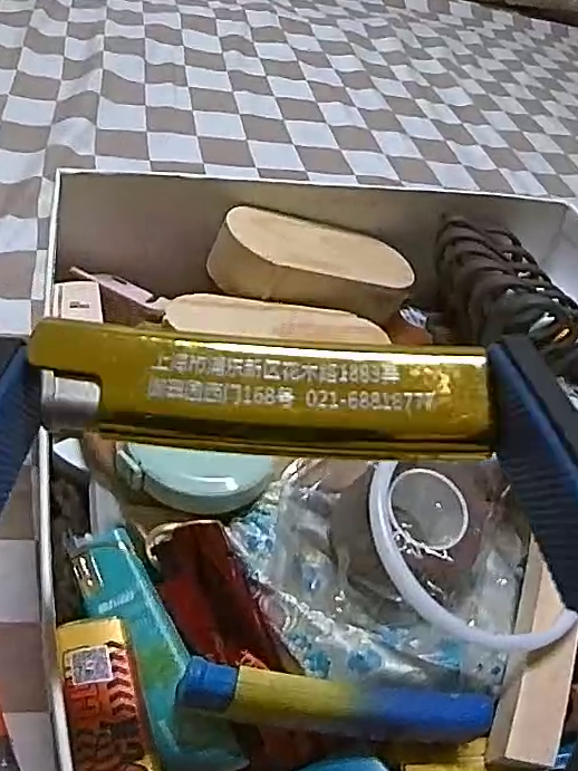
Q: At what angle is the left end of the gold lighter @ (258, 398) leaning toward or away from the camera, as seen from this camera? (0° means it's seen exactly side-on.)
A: Toward the camera by 2°
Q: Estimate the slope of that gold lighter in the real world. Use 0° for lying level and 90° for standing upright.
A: 12°
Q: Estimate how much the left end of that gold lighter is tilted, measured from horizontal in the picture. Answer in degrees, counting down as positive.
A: -6
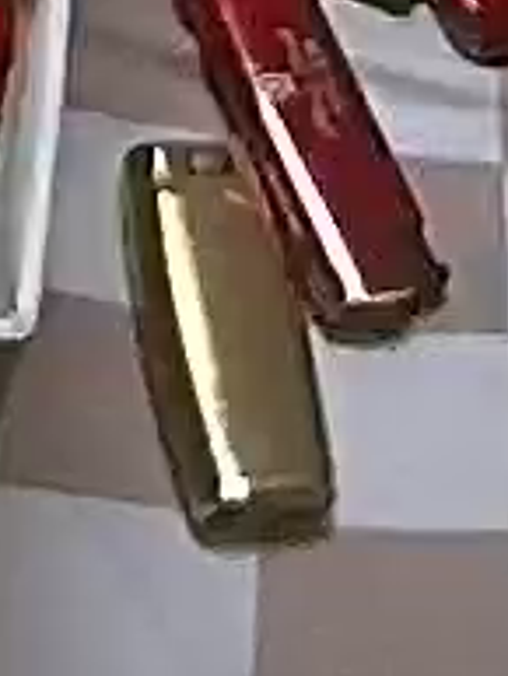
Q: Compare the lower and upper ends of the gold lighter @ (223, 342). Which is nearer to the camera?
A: The lower end
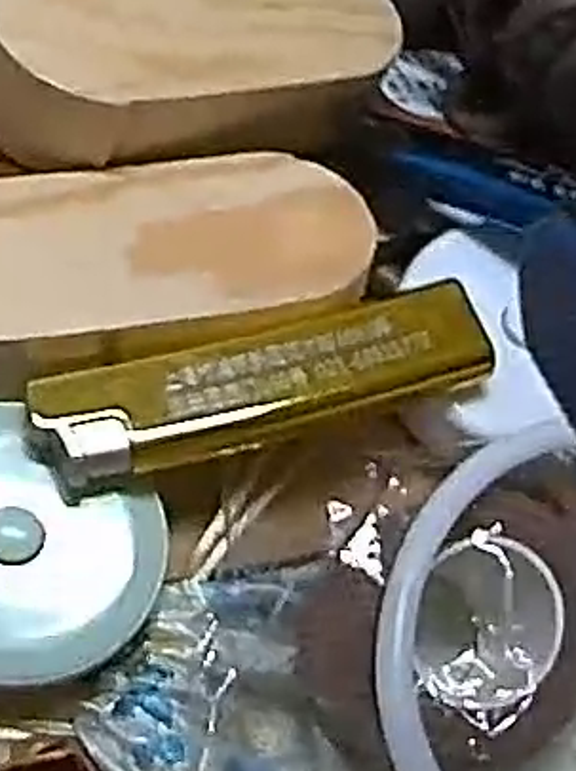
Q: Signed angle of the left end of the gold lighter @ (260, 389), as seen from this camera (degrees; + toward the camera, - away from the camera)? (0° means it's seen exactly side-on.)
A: 17
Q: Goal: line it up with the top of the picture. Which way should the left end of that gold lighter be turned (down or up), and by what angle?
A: Turn it up by 16°
